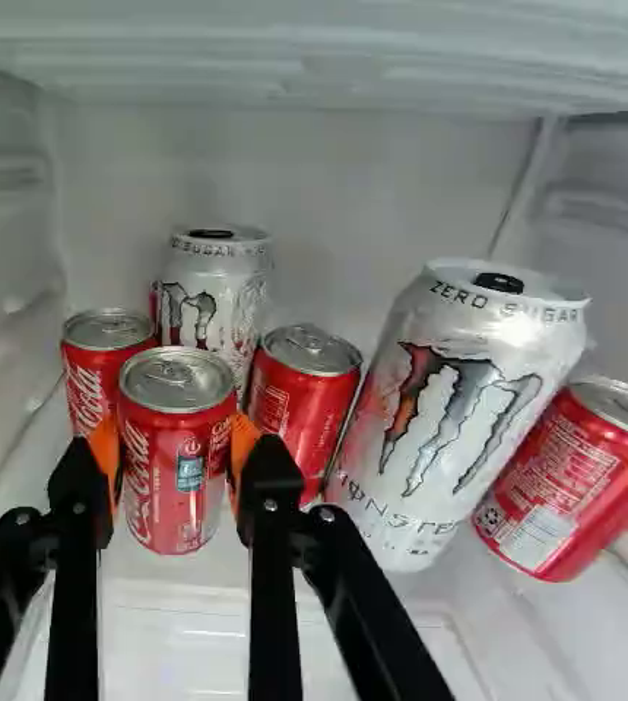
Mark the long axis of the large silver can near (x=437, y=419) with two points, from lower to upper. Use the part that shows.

(x=365, y=557) and (x=512, y=264)

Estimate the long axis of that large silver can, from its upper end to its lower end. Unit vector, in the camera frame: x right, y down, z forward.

(-0.23, 0.91, 0.35)

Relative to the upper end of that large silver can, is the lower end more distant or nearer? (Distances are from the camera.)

more distant

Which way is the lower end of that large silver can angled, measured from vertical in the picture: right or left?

left

